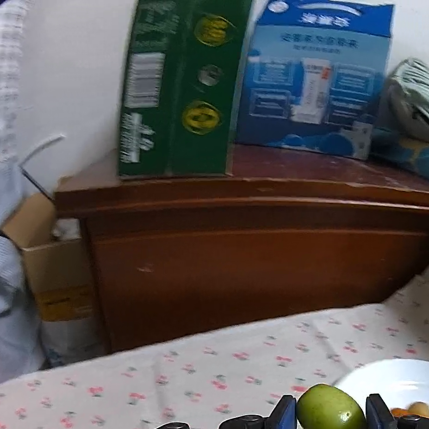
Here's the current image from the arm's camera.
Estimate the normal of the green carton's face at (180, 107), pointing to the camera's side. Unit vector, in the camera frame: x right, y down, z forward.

x=0.00, y=0.30, z=-0.95

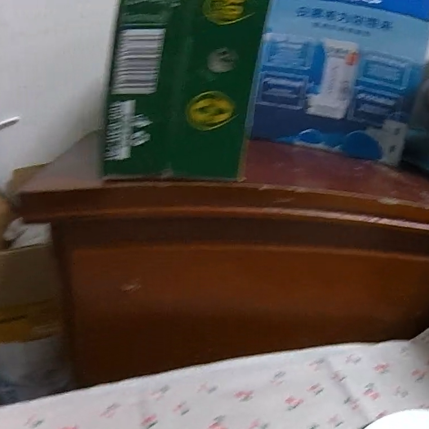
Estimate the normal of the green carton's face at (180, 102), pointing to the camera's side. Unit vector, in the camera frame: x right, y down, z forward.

x=0.03, y=0.31, z=-0.95

